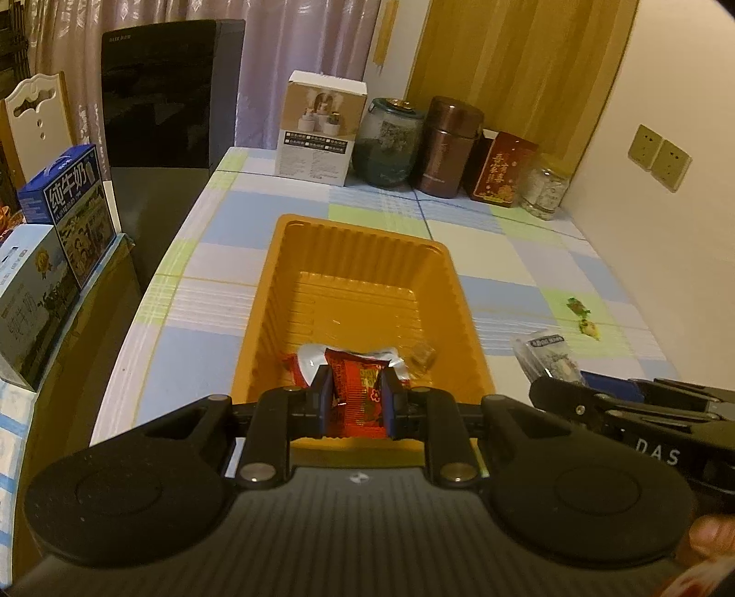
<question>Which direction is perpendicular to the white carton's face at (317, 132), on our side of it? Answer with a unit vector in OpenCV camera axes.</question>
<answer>[0.06, 0.71, -0.70]</answer>
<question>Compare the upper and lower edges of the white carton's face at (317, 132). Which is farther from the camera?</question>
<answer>the lower edge</answer>
